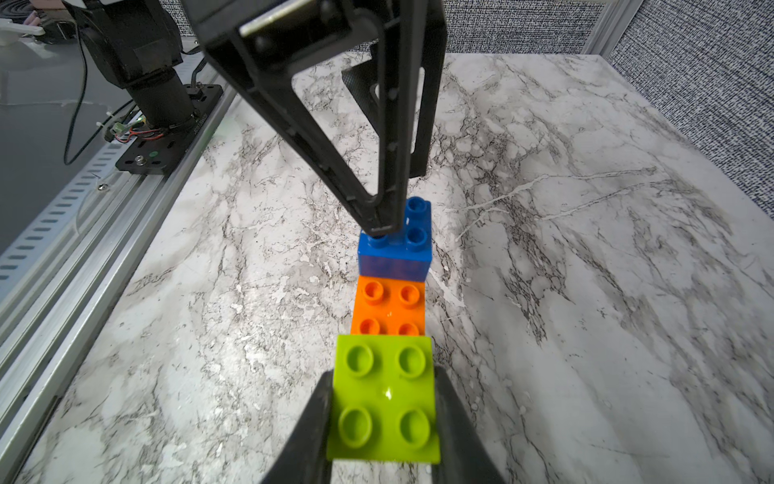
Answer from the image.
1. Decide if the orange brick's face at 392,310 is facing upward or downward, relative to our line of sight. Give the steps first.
Normal (right, down, forward): [-0.01, -0.55, -0.83]
Result: Upward
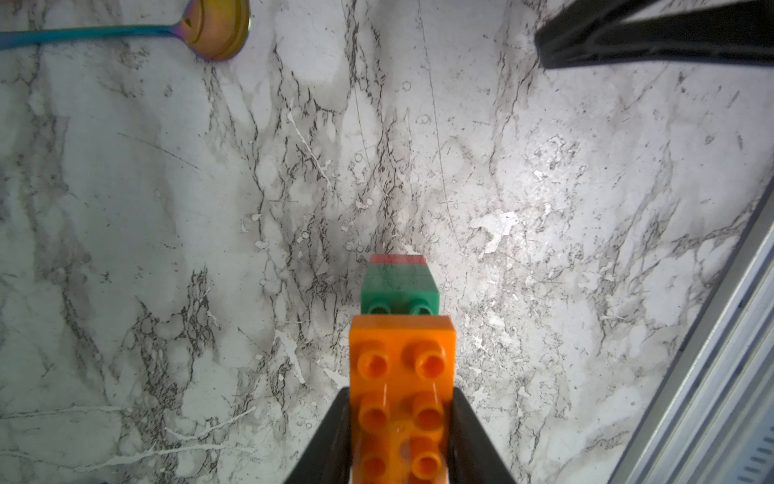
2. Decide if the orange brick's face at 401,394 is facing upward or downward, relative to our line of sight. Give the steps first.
Normal (right, down, forward): [0.01, 0.11, -0.99]
Result: Downward
